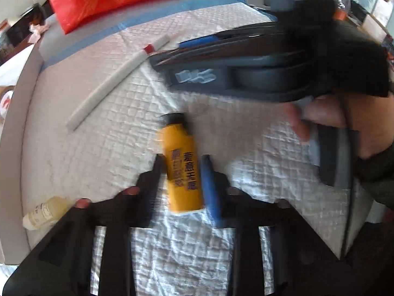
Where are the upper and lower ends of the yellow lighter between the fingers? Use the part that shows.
175,112 and 188,212
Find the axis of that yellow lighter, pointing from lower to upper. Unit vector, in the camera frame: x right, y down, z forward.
x=-0.16, y=-0.94, z=0.31
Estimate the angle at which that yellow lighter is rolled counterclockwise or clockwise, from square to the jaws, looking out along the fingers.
10 deg counterclockwise
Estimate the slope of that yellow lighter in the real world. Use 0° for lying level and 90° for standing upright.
1 deg
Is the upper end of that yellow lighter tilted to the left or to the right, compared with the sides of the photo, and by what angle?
7 deg to the left
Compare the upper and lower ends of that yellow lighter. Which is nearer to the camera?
the lower end
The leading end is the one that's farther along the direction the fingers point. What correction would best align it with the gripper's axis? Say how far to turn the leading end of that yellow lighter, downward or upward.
turn it 46 deg downward
